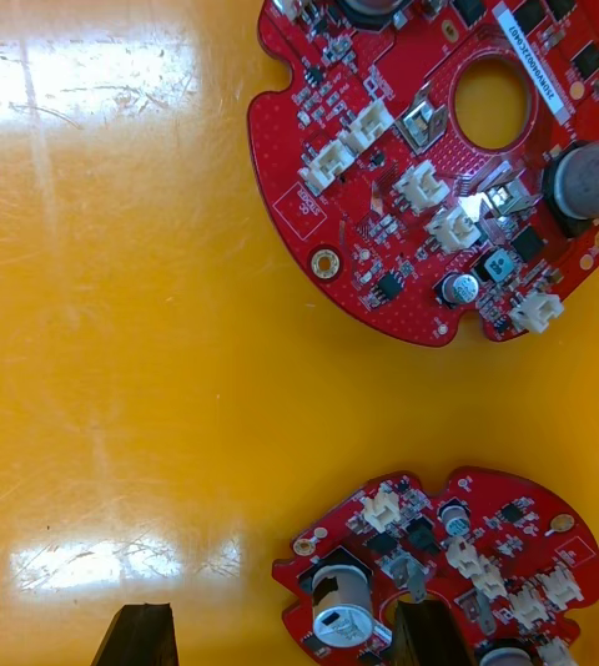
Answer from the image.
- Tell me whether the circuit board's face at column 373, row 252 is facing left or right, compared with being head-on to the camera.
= Right.
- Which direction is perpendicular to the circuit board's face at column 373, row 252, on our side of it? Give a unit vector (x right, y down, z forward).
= [0.22, 0.08, -0.97]
